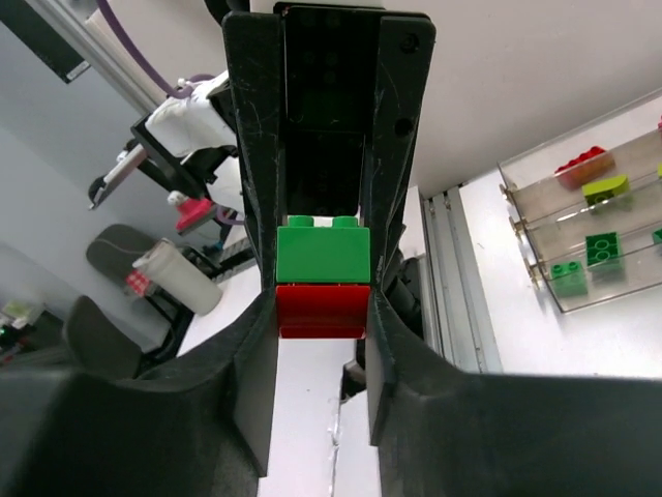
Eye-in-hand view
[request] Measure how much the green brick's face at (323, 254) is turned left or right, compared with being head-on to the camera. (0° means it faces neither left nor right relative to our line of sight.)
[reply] 0°
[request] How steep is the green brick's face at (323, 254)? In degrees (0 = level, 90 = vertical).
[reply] 54°
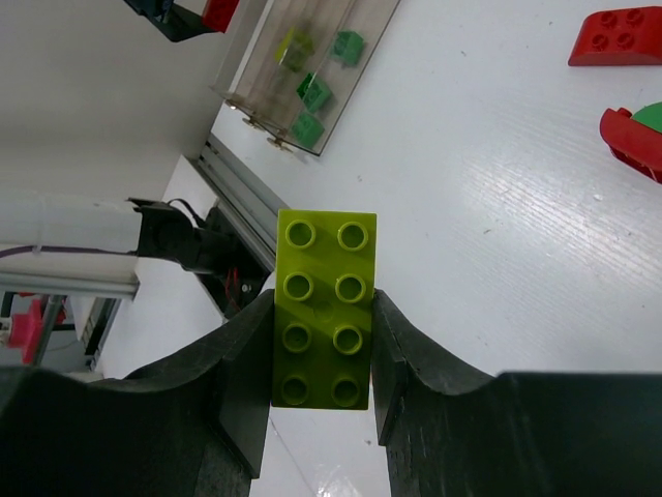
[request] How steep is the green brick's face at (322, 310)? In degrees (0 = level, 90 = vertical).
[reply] 44°
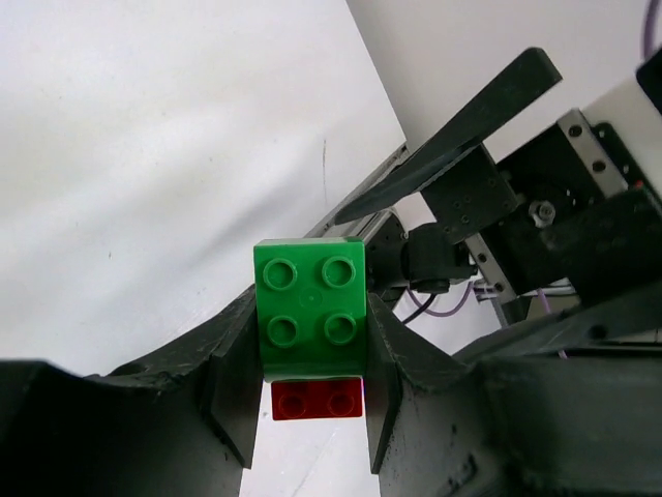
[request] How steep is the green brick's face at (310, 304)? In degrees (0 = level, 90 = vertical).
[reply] 48°
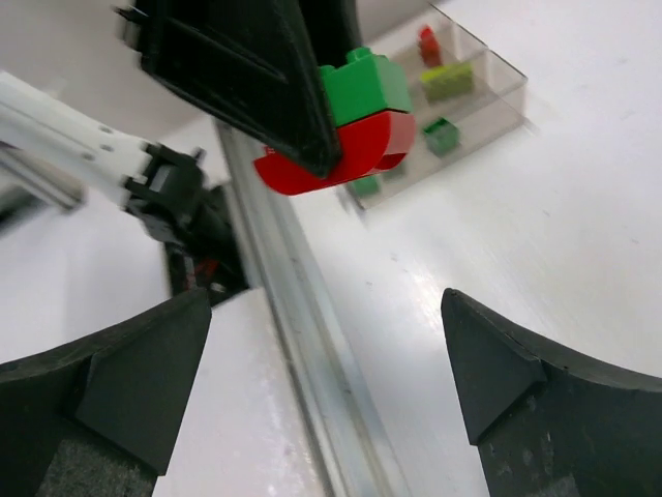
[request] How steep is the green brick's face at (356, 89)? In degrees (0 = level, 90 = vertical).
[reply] 43°
